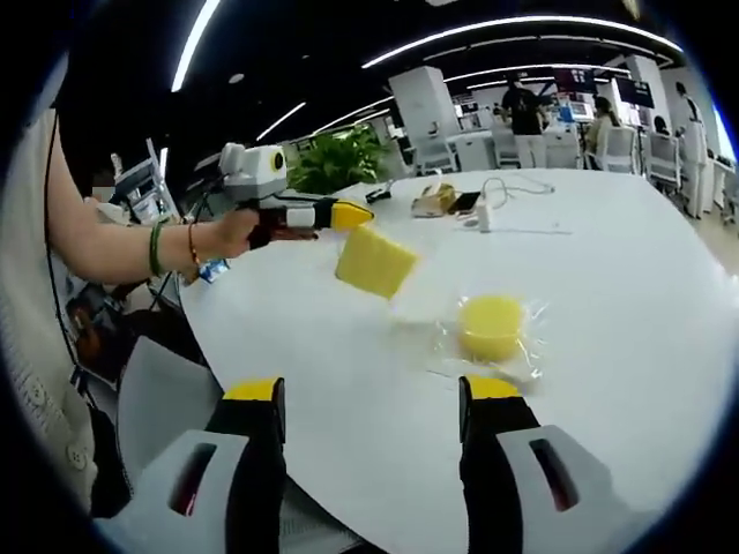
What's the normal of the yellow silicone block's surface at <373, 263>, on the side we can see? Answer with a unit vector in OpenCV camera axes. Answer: [-0.06, 0.35, -0.94]
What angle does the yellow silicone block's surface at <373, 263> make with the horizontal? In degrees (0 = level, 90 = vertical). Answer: 78 degrees
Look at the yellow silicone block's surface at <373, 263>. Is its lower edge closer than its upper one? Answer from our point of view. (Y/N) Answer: N
